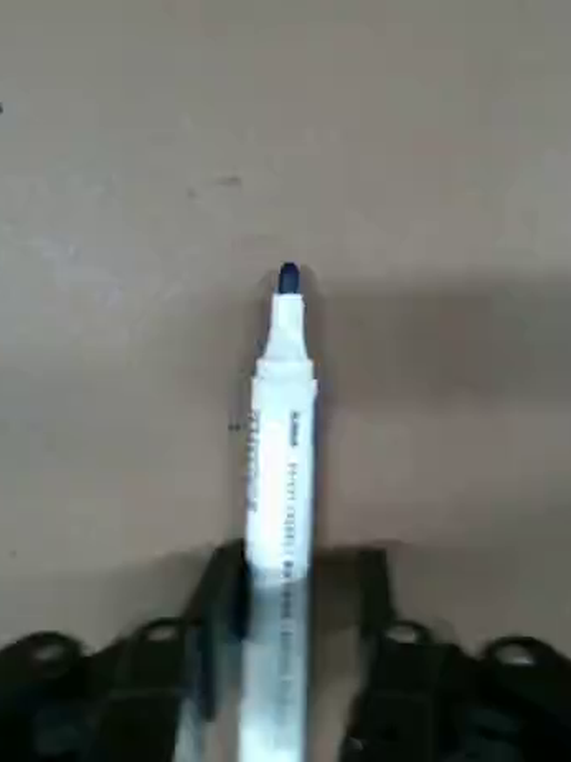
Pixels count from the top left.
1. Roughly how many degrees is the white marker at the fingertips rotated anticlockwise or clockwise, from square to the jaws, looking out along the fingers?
Clockwise by 2°
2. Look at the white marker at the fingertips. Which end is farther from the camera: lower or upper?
The lower end
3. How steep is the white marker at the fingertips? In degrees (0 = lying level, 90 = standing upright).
2°
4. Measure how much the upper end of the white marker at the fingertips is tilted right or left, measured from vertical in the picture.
Right by 2°
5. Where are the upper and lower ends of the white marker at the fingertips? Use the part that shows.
[288, 264] and [273, 761]
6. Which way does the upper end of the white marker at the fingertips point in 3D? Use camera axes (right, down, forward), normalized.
(0.03, -1.00, -0.07)
